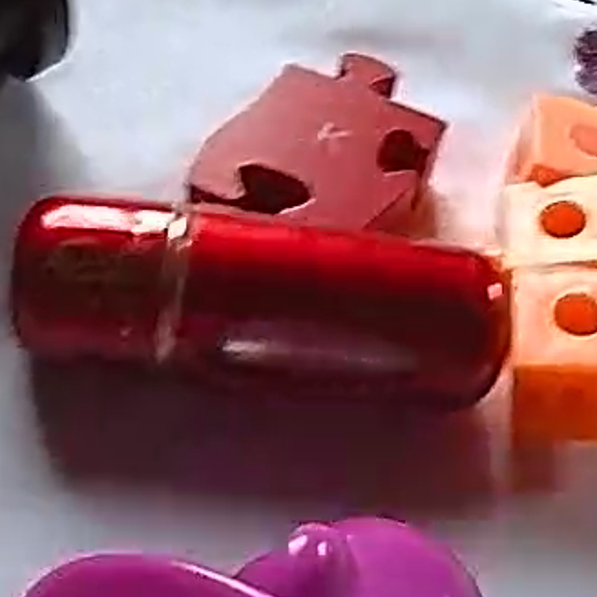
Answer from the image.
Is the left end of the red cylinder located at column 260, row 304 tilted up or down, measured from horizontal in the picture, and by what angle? 7° up
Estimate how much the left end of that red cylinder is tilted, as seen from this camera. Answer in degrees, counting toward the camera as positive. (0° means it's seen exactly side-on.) 4
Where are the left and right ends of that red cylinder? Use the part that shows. column 11, row 273 and column 509, row 337
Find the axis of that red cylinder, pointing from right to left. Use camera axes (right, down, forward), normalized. (-0.99, -0.13, -0.09)
